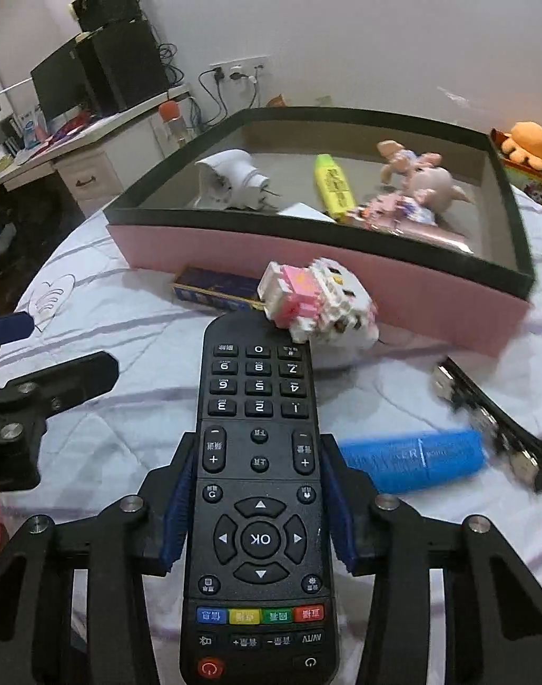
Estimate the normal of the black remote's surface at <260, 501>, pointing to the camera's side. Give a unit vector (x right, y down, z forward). (0.08, -0.66, -0.74)
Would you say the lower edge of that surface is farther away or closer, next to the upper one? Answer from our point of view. Closer.
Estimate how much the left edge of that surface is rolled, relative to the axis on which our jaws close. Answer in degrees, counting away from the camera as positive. -3
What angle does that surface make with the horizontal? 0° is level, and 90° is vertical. 15 deg.
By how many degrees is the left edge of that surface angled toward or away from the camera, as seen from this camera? Toward the camera by 4 deg.
